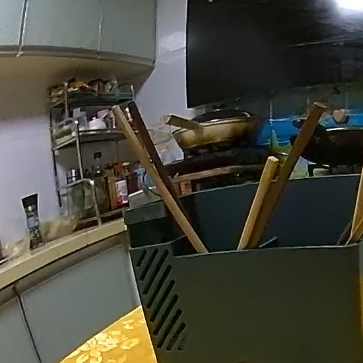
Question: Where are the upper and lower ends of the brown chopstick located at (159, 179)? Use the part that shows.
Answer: (121, 102) and (202, 256)

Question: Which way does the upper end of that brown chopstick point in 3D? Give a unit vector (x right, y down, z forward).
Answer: (-0.49, -0.87, 0.12)

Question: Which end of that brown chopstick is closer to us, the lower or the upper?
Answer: the lower end

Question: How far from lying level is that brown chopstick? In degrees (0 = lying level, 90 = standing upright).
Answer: 69 deg

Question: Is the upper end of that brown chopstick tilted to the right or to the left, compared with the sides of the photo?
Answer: to the left

